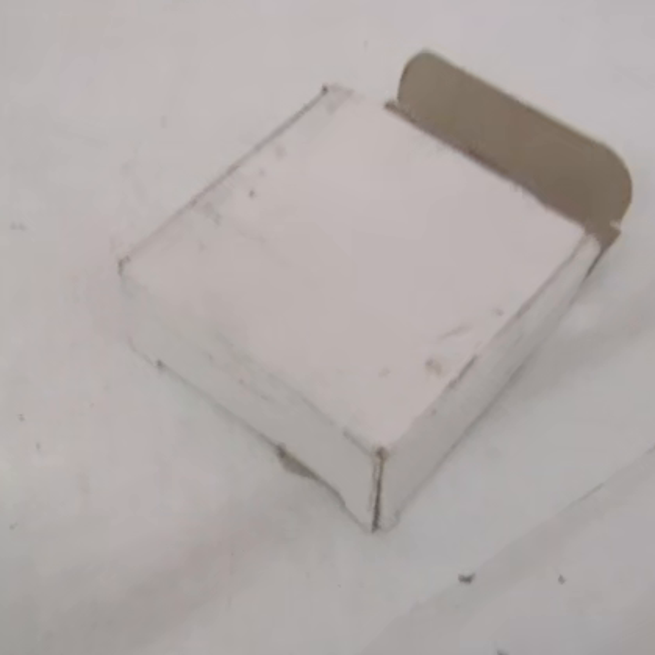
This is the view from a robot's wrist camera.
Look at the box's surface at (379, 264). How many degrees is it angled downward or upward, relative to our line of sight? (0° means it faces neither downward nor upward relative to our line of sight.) Upward by 43 degrees
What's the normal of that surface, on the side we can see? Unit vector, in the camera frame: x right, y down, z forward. (-0.13, -0.63, -0.76)
